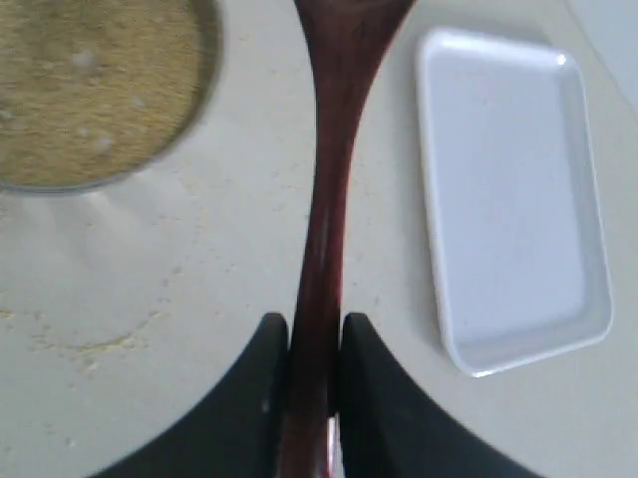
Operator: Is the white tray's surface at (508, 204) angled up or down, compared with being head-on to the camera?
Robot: up
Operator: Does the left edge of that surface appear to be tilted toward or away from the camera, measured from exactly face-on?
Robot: toward
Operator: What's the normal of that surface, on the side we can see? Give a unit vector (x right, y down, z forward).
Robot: [0.49, -0.08, -0.87]
